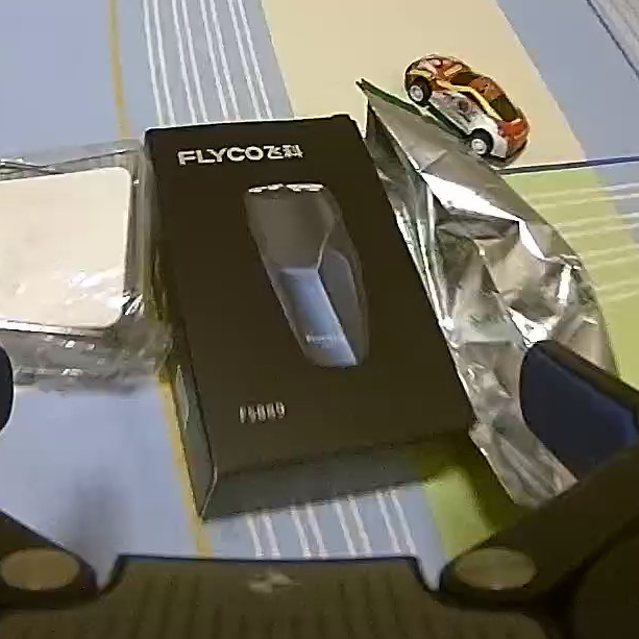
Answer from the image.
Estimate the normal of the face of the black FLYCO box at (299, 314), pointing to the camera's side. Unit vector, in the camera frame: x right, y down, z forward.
[0.23, -0.50, -0.83]
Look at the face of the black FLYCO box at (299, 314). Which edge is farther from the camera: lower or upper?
Upper
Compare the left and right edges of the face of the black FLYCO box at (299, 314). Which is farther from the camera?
Right
